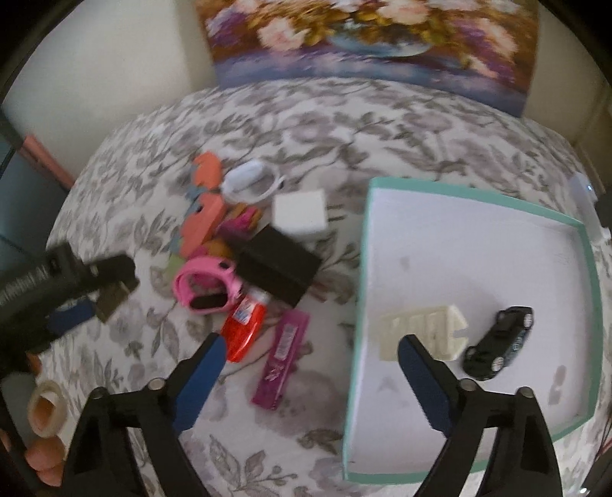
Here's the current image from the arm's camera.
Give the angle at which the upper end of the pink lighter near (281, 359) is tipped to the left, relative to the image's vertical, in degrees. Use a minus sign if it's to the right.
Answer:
-19
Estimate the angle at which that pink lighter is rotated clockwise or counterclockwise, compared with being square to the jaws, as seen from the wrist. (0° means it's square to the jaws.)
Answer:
21° CW.
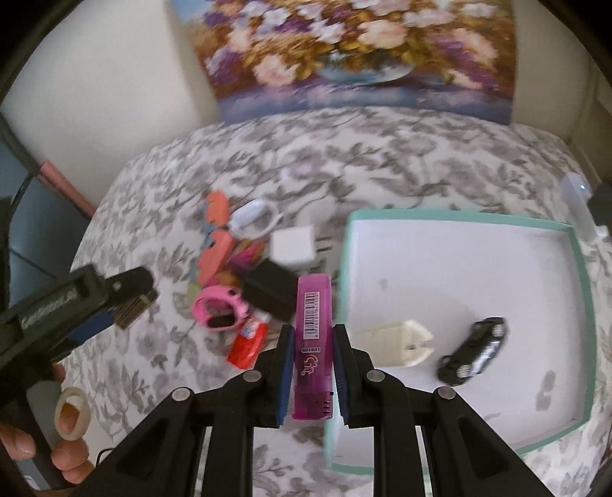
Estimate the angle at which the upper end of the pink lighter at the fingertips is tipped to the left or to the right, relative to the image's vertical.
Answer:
2° right.
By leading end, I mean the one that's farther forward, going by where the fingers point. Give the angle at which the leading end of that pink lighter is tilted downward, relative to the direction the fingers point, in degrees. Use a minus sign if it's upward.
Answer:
-50
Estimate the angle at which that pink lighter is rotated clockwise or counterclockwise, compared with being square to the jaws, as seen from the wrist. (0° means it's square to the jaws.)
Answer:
2° CW.
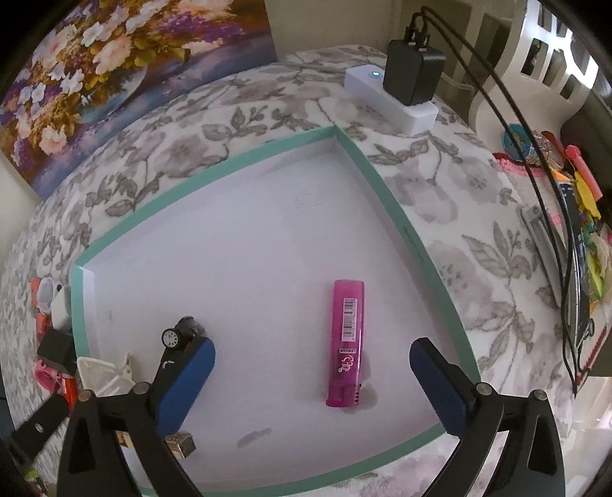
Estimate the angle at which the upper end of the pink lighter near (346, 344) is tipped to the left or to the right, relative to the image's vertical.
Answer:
3° right.
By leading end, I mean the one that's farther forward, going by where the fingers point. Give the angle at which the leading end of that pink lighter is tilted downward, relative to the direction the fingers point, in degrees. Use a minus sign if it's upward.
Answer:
-59
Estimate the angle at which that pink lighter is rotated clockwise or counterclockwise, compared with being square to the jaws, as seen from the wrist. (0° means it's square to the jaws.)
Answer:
4° CW.
